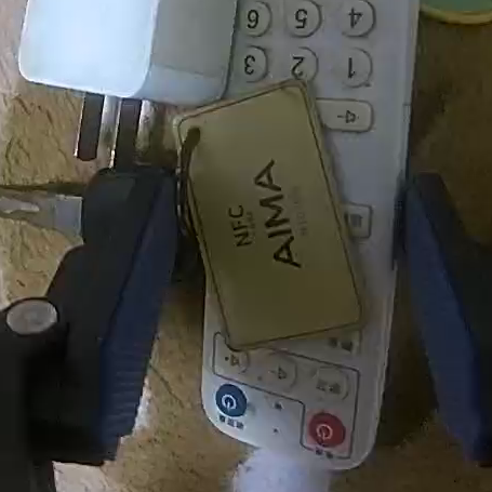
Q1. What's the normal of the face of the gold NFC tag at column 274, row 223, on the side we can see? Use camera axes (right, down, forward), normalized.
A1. x=-0.37, y=0.15, z=-0.92

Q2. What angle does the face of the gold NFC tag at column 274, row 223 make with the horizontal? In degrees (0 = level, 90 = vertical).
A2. 11 deg

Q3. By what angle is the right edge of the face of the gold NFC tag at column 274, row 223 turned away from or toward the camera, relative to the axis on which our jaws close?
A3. 18 deg toward the camera

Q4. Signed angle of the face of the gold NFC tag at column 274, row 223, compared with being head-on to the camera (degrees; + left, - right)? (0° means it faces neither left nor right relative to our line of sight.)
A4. 19

